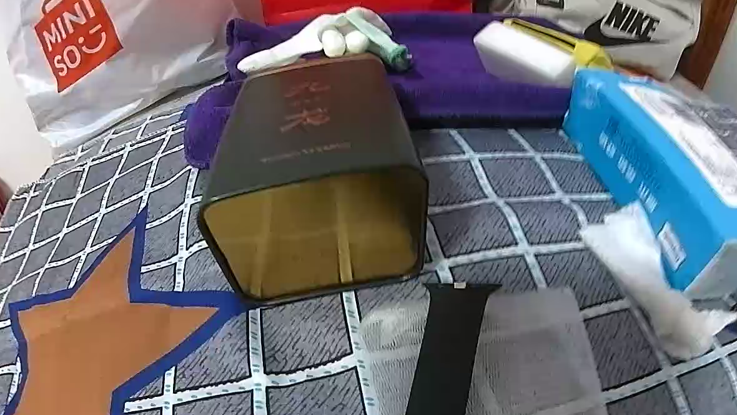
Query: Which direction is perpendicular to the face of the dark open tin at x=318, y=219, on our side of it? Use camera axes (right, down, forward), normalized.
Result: x=0.12, y=0.67, z=-0.73
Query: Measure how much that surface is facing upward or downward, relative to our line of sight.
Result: Downward by 44 degrees.
